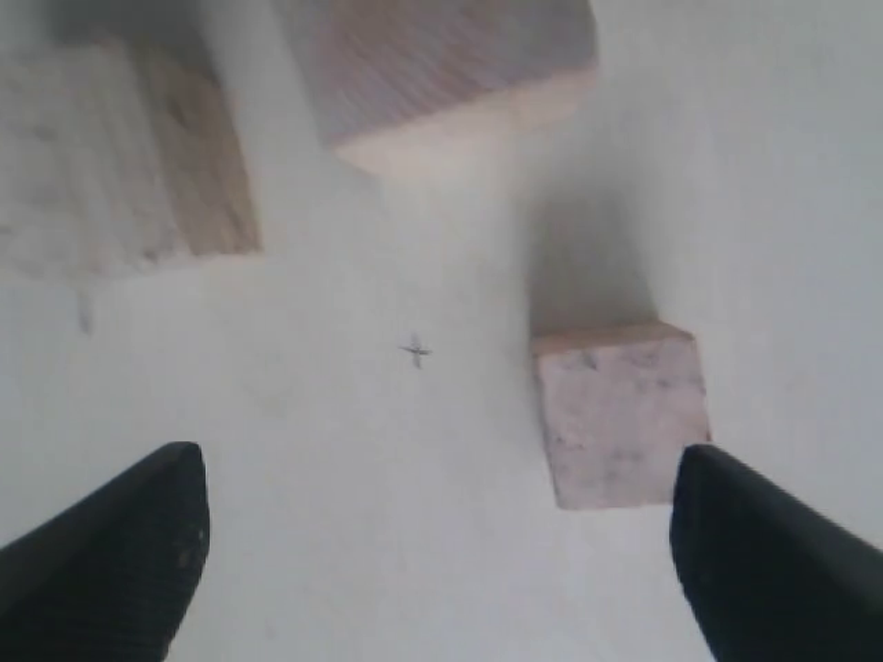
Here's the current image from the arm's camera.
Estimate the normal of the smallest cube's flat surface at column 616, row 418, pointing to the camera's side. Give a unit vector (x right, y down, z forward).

x=-0.18, y=0.09, z=-0.98

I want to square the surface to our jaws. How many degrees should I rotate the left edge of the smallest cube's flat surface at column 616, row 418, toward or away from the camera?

Turn it toward the camera by 12°.

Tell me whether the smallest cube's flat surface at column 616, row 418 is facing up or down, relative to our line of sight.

Down.

